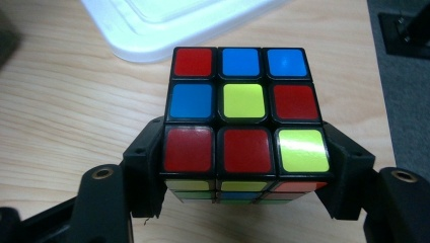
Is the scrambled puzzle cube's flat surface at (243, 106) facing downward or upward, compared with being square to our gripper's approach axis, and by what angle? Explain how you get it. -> Normal (right, down, forward): (0.00, -0.44, -0.90)
Fingers: (-0.01, -0.31, 0.95)
Result: Up by 44 degrees.
